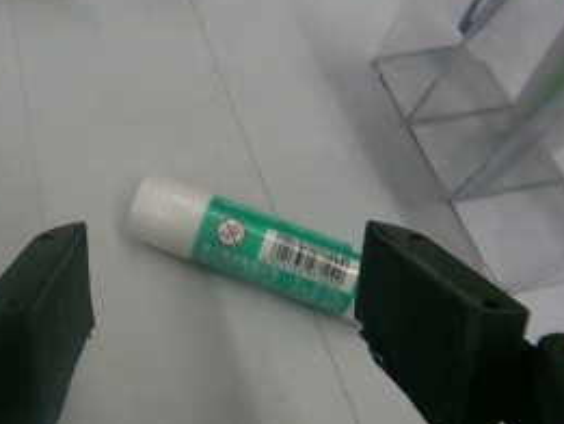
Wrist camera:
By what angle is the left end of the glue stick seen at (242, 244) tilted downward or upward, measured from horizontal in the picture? up by 20°
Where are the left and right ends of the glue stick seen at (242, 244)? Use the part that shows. (134, 204) and (357, 286)
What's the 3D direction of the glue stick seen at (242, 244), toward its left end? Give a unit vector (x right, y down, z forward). [-0.94, -0.34, -0.04]
